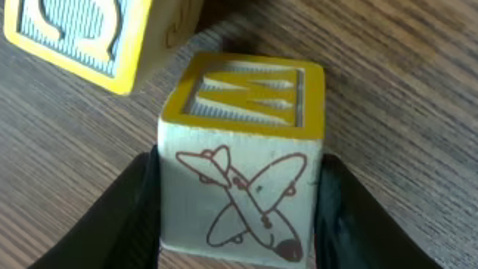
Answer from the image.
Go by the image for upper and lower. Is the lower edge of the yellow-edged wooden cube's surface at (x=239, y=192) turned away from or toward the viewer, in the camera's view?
Away.
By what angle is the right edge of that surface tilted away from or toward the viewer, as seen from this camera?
9 degrees toward.
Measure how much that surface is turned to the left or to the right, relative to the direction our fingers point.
7 degrees left.
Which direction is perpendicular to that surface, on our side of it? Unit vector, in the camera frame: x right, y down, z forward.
(-0.13, 0.46, -0.88)
